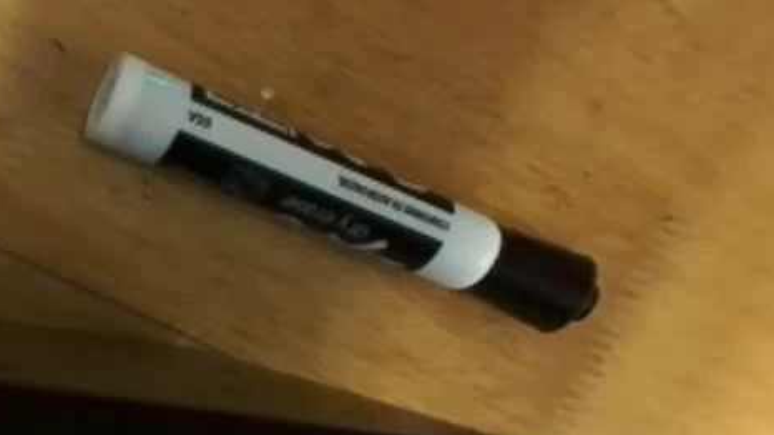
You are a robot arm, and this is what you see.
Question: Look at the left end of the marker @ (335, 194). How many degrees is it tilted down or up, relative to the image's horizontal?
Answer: 24° up

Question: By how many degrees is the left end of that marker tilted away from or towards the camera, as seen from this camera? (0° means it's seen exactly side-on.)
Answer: 25° towards

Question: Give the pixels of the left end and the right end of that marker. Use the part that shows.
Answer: (99, 88) and (592, 309)

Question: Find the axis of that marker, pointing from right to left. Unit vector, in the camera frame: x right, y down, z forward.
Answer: (-0.80, -0.41, -0.44)

